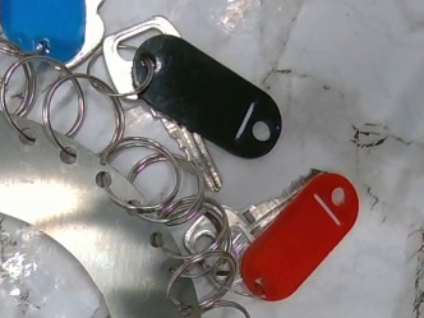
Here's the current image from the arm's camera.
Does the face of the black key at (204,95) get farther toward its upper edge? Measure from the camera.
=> Yes
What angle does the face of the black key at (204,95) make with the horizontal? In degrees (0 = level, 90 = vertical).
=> 1°
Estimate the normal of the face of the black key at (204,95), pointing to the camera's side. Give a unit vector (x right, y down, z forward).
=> x=0.19, y=-0.14, z=-0.97
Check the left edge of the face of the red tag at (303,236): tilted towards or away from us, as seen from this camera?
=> Towards
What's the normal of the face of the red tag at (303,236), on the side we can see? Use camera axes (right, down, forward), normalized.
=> x=0.18, y=-0.17, z=-0.97
